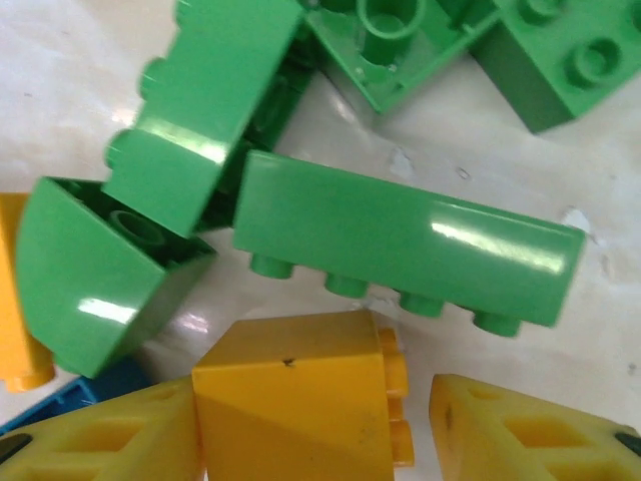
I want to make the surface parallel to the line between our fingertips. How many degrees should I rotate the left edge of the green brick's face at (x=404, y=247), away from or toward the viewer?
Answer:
Turn it 6° toward the viewer
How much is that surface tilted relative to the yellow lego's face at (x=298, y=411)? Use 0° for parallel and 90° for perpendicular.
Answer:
3°
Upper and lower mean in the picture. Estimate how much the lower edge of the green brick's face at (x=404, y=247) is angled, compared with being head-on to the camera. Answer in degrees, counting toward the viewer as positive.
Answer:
-8
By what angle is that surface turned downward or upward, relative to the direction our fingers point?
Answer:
18° up
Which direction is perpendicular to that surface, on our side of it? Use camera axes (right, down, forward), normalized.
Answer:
[-0.11, 0.12, -0.99]
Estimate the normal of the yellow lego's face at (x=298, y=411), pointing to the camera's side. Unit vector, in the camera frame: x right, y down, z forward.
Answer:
[-0.06, 0.09, -0.99]
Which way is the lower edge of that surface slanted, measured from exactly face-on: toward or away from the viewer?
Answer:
Away
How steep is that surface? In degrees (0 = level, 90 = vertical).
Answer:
1°
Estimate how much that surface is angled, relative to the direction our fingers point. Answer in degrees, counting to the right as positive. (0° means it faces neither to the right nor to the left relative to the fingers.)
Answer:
-4
